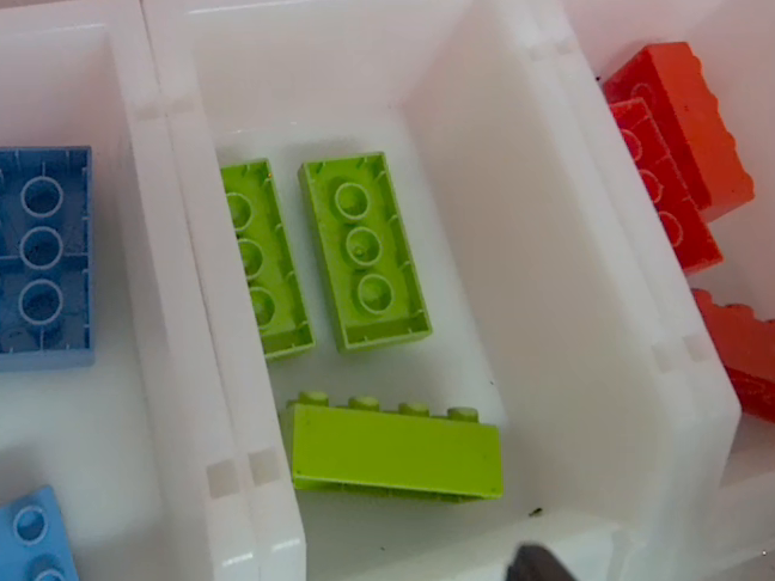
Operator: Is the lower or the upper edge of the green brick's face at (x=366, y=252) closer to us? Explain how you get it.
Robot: Normal (right, down, forward): x=0.33, y=-0.24, z=-0.91
Result: the lower edge
